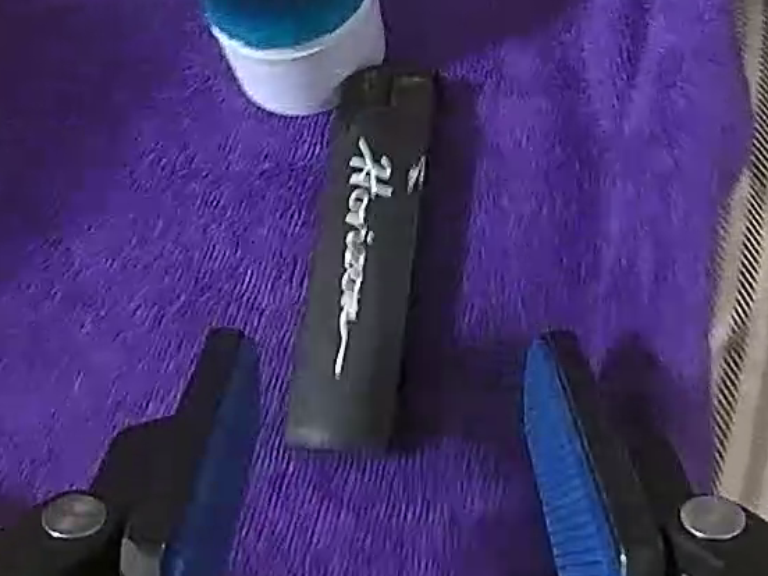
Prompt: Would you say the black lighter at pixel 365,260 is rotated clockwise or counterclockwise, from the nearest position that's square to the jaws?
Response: clockwise

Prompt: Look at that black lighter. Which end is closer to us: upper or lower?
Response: the lower end

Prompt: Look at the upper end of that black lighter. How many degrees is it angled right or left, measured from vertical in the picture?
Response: right by 9°

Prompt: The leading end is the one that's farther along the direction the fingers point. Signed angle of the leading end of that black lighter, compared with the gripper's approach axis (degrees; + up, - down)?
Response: 48

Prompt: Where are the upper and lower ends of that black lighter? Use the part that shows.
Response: 396,67 and 334,452

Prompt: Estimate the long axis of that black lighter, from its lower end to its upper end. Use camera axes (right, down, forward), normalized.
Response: (0.14, -0.95, 0.29)

